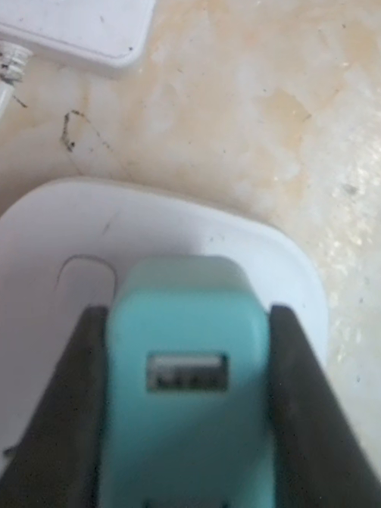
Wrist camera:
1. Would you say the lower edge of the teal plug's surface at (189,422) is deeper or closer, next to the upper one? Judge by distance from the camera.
deeper
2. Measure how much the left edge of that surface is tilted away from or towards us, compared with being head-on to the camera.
4° towards us
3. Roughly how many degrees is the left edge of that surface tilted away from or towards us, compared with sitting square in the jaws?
3° towards us
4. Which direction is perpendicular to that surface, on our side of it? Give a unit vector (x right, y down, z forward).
[0.06, 0.20, -0.98]
